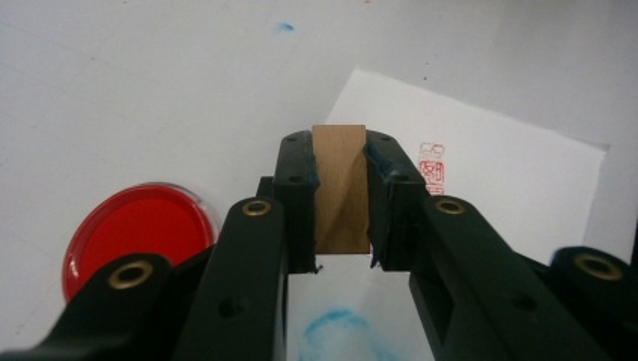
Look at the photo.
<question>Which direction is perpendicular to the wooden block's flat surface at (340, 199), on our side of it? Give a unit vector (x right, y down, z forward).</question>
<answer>[0.04, 0.03, -1.00]</answer>
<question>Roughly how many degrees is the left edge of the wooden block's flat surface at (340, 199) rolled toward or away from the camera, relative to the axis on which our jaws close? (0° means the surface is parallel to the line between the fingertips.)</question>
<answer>Toward the camera by 2°.</answer>
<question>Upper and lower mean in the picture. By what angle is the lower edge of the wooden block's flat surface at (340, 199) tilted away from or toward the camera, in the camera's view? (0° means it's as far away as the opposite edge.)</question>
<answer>Away from the camera by 5°.</answer>
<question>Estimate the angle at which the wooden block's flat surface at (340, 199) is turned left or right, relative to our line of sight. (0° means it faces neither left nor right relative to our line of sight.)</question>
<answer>Right by 6°.</answer>
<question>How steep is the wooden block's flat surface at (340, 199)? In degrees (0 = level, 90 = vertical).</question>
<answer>23°.</answer>
